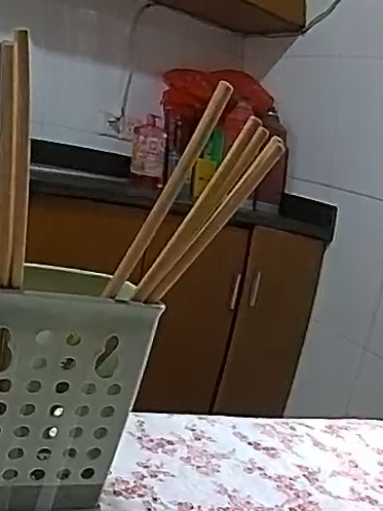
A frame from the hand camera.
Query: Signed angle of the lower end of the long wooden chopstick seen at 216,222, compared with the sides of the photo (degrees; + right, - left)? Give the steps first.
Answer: Ends: lower 149,304; upper 280,138
Result: -38
